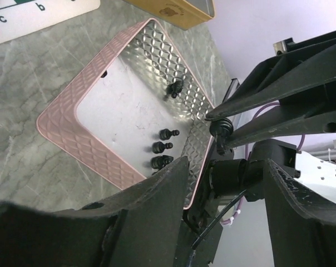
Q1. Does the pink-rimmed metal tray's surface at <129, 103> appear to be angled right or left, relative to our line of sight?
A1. right

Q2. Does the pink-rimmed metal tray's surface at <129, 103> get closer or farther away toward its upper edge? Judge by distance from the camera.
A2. farther away

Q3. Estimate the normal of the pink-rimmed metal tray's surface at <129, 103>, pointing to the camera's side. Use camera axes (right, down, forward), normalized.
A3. x=0.77, y=-0.14, z=-0.63

